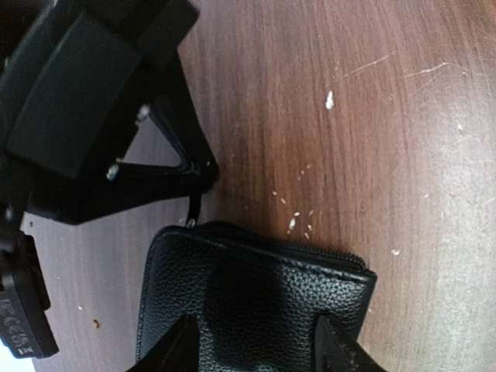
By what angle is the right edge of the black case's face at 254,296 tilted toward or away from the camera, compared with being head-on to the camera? 17° toward the camera
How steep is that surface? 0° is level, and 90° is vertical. 9°
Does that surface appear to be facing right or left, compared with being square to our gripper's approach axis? left
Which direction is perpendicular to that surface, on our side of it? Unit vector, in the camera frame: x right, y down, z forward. (-0.30, -0.15, -0.94)
